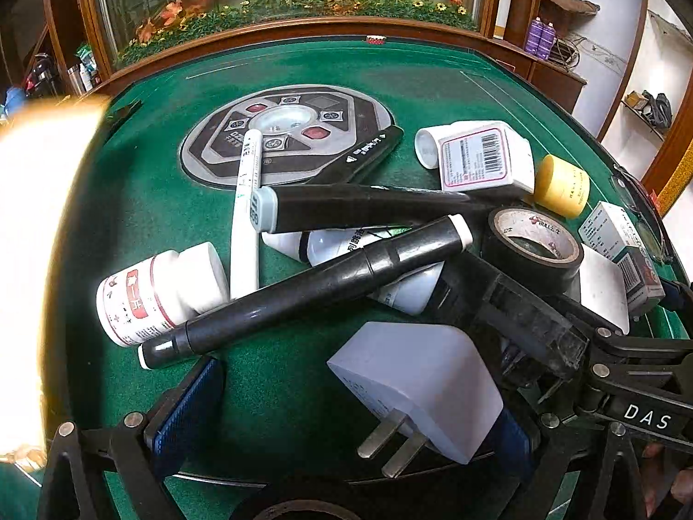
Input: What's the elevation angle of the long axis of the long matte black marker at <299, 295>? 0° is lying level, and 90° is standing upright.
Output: 14°
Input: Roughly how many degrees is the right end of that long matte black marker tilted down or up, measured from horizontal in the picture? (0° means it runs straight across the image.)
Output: up by 22°
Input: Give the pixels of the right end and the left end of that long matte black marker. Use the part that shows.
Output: <460, 229> and <139, 360>
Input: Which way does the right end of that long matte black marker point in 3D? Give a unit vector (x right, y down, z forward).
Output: (0.92, -0.38, -0.01)
